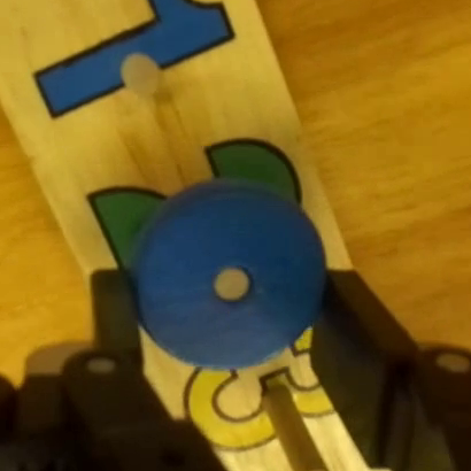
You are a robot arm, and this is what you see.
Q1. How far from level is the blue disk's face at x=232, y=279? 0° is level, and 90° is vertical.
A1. 13°

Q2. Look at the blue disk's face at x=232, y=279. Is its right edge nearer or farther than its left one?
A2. Farther

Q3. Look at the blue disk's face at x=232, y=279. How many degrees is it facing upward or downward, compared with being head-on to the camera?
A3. 10° down

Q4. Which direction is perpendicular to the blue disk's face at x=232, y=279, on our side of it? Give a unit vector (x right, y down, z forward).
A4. x=0.15, y=0.12, z=-0.98

